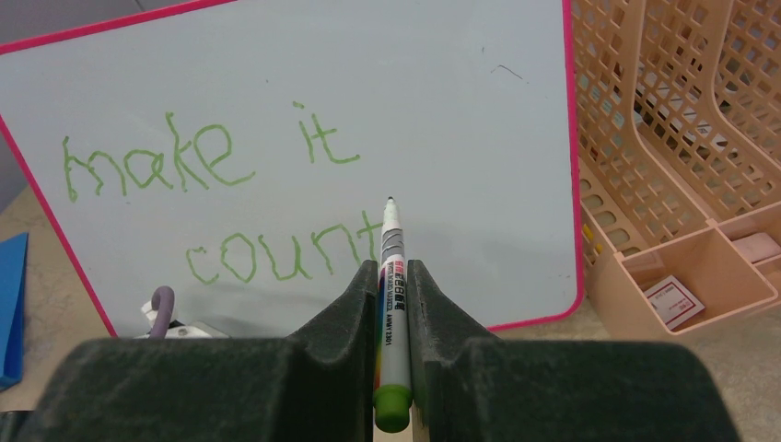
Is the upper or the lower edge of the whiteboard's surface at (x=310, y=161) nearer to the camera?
The upper edge
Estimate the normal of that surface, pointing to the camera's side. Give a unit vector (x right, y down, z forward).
(-0.02, 0.33, -0.94)
